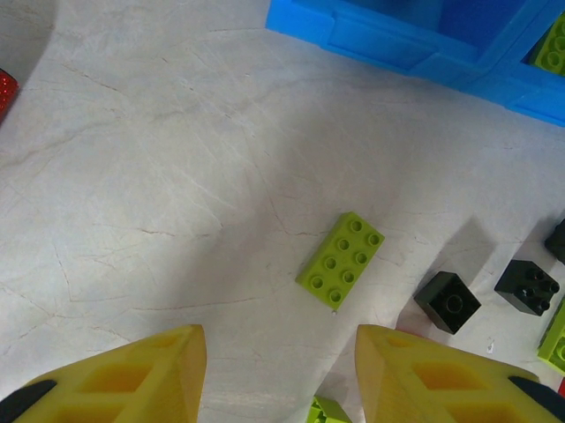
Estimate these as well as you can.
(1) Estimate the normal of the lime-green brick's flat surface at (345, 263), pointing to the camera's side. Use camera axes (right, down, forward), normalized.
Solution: [0.17, -0.08, -0.98]
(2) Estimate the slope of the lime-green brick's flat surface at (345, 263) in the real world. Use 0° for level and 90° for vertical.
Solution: 1 degree
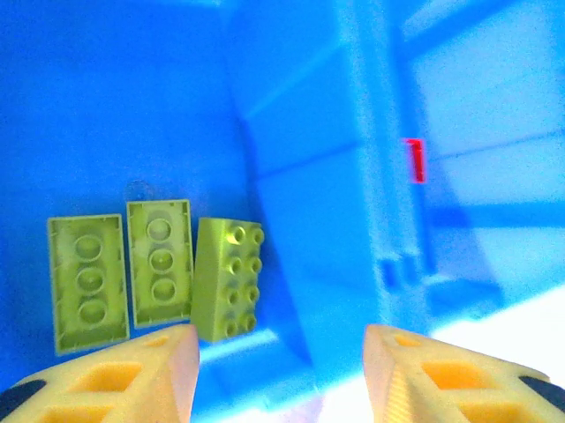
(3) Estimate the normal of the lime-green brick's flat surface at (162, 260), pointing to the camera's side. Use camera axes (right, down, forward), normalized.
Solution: [0.41, -0.07, -0.91]
